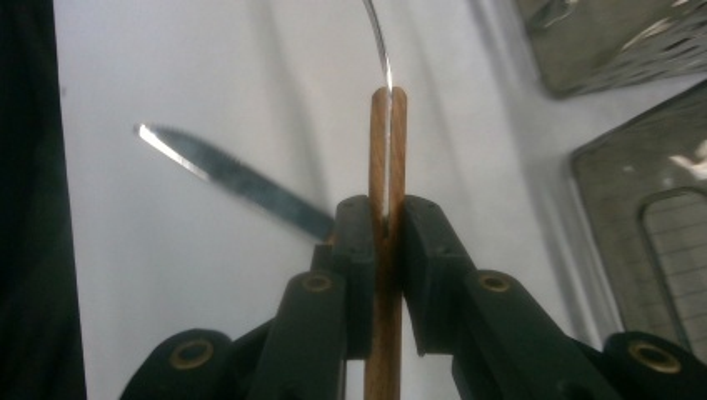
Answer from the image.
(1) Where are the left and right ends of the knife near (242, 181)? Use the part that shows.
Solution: (139, 122) and (332, 231)
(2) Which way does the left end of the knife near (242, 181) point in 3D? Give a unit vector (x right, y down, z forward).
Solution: [-0.87, -0.48, 0.07]
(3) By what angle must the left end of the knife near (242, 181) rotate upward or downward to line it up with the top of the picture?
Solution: turn it 30 degrees downward
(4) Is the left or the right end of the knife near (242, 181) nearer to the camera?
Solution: the right end
